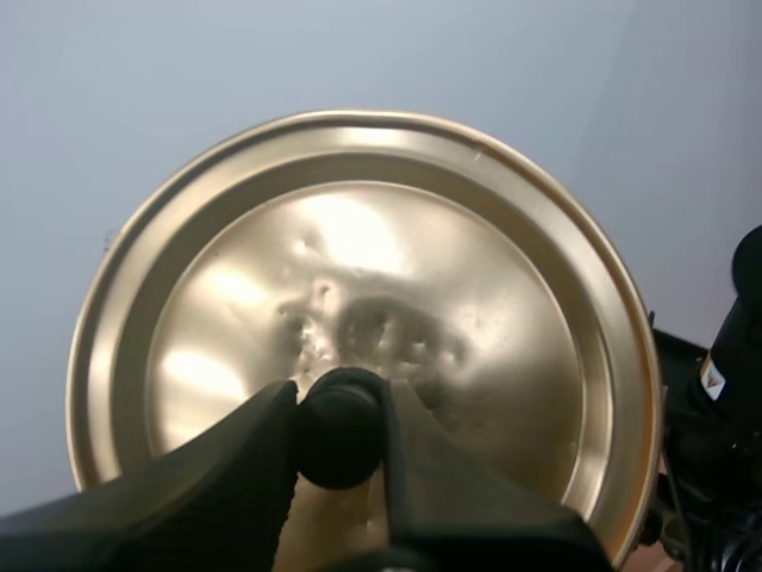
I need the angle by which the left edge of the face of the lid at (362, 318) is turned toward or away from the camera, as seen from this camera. 8 deg away
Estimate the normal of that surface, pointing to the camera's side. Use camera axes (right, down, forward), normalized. (-0.10, -0.01, -1.00)
